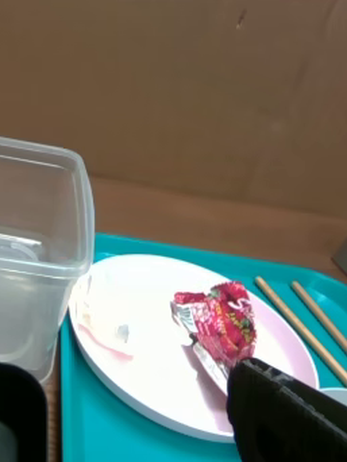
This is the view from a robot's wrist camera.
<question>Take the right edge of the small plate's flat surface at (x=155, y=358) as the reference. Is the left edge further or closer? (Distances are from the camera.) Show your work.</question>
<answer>Normal (right, down, forward): [0.34, -0.83, -0.45]
Result: Closer</answer>
